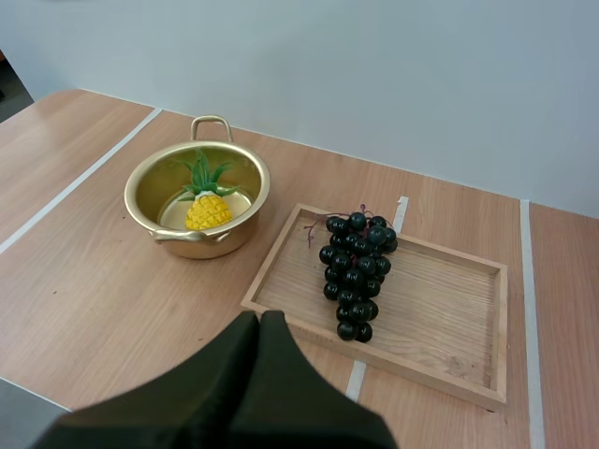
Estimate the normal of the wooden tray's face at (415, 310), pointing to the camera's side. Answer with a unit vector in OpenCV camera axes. (0.01, -0.66, -0.76)
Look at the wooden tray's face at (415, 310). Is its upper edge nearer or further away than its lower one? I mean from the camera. further away
